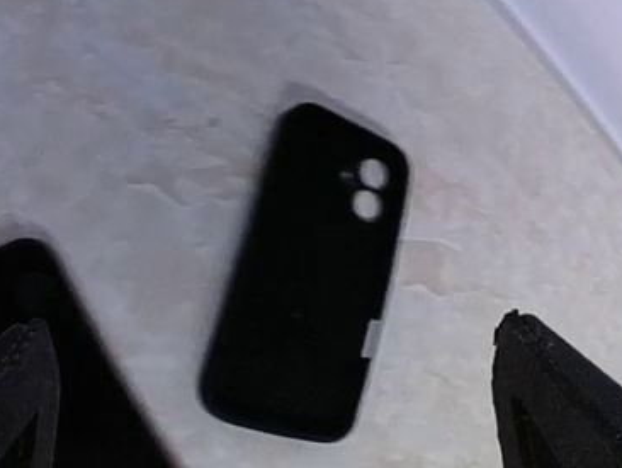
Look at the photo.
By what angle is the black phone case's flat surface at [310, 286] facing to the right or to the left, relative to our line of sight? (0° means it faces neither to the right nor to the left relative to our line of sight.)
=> To the right by 32 degrees.
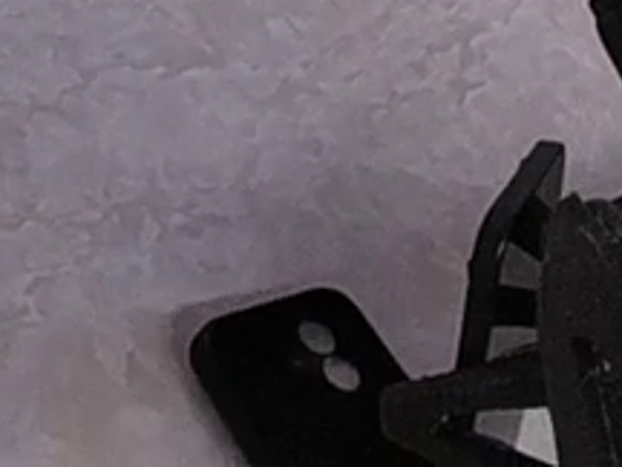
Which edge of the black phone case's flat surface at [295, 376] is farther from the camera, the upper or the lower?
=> The upper edge.
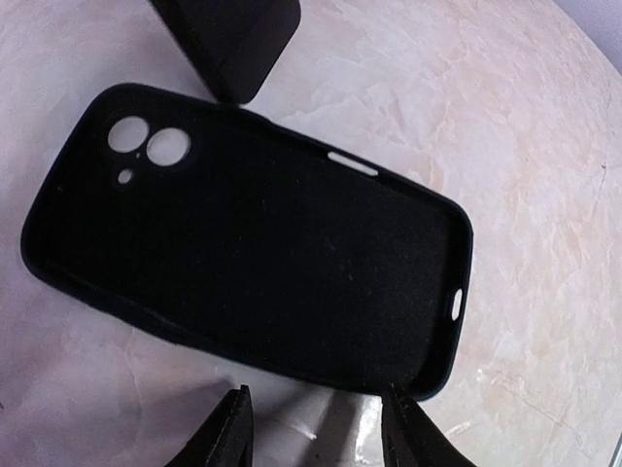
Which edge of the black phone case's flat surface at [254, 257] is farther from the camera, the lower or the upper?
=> The upper edge.
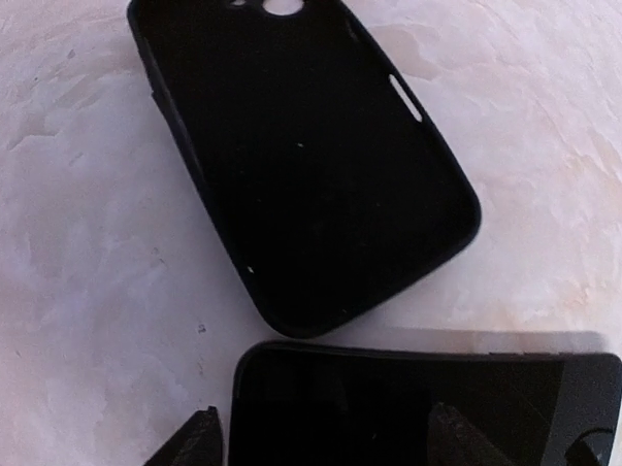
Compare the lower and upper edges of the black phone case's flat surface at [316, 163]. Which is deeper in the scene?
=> The upper edge.
